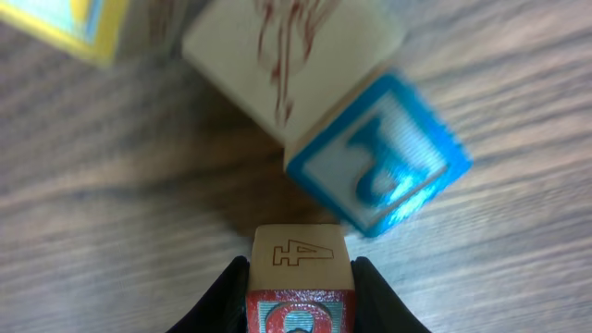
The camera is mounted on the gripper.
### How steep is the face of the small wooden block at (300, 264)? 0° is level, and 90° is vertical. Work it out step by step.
Normal (right, down, forward): (0.00, -0.91, -0.41)
Up: (0.01, 0.41, -0.91)
Result: 90 degrees

